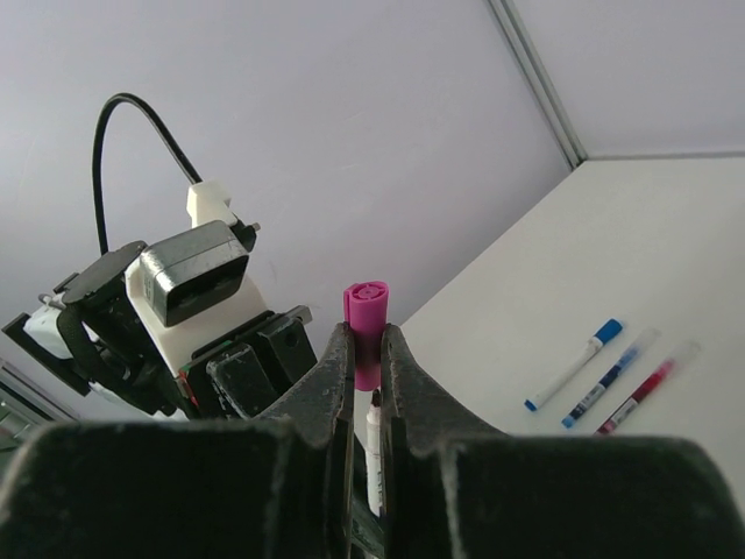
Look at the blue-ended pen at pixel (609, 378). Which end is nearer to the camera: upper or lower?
Lower

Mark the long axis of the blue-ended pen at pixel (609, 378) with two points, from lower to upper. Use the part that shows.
(565, 426) and (655, 328)

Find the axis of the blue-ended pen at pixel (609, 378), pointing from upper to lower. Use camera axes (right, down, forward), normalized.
x=-0.74, y=0.64, z=-0.21

